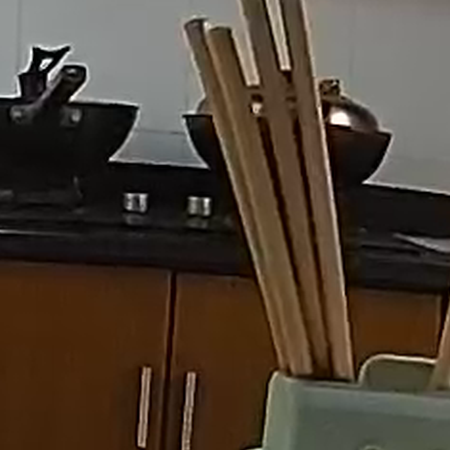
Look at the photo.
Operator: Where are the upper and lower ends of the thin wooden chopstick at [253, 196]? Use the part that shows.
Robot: [204, 17] and [297, 377]
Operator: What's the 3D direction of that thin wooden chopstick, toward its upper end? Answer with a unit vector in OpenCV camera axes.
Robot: [-0.23, -0.89, -0.39]
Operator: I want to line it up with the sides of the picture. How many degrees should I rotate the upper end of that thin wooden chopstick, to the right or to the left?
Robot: turn it right by 15°
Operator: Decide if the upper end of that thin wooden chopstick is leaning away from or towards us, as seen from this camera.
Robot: towards
